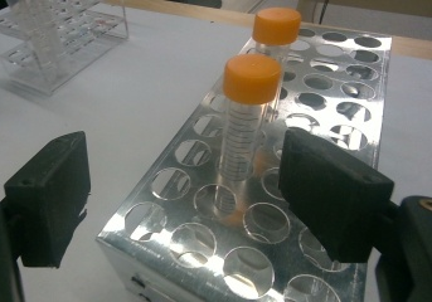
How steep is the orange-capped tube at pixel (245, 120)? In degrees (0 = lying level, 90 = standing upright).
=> 88 degrees.
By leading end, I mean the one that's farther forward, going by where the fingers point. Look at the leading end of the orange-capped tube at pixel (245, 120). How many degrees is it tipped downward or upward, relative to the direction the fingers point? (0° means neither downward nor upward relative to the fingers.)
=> Downward by 62 degrees.
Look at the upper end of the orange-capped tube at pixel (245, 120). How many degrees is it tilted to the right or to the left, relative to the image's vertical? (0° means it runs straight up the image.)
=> To the right by 10 degrees.
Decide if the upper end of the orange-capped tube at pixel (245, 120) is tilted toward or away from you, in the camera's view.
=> Toward me.
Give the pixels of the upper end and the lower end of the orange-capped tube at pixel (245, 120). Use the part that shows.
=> (256, 55) and (234, 181)
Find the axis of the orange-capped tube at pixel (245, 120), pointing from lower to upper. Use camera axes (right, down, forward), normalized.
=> [0.06, -0.69, -0.72]
